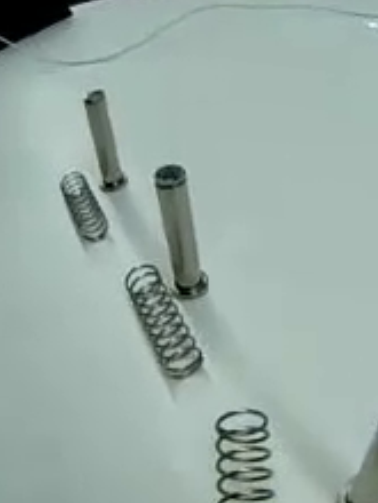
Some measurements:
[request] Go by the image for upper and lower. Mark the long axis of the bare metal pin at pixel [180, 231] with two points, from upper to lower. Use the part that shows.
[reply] [168, 165] and [192, 298]
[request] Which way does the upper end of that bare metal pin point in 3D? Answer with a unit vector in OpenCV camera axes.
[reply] x=-0.13, y=-0.74, z=-0.66
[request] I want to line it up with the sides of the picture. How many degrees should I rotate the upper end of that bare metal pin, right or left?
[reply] Turn it right by 10°.
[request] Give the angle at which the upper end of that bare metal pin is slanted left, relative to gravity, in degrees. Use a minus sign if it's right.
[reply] 0
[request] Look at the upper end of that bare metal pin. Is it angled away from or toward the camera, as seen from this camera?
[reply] Toward.
